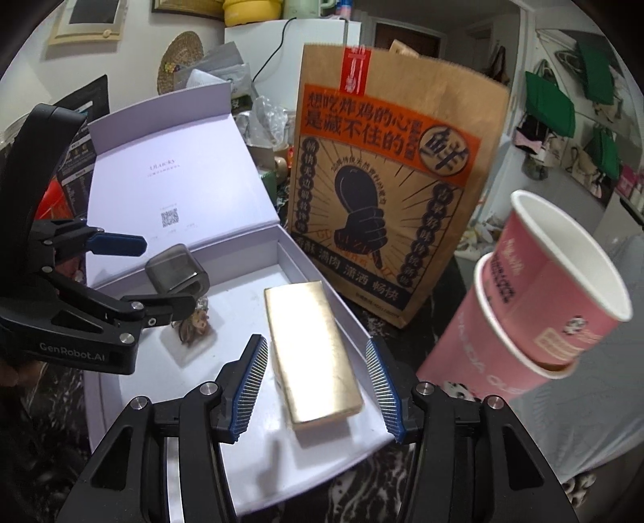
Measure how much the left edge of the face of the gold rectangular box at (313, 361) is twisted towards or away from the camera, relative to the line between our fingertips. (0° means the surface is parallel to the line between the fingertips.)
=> 2 degrees towards.
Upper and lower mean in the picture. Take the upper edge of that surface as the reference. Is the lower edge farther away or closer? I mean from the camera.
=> Closer.
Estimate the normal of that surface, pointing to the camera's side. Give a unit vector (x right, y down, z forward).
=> [0.05, -0.72, -0.69]
